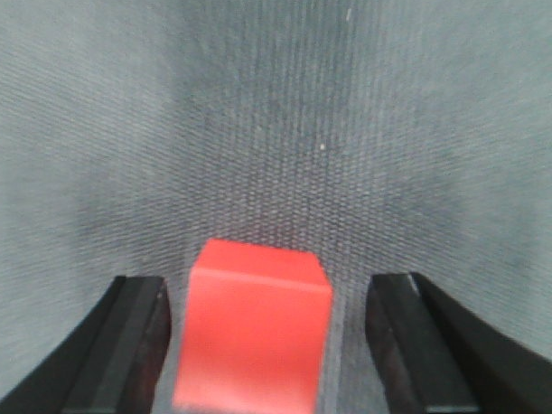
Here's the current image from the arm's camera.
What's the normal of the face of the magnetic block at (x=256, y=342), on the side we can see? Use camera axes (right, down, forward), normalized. [0.01, 0.13, -0.99]
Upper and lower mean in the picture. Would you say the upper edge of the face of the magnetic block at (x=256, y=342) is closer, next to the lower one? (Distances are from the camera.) yes
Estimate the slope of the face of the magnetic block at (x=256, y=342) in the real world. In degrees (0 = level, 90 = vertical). 2°
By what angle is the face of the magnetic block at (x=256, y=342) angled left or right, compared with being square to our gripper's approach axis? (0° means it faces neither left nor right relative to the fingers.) left by 2°
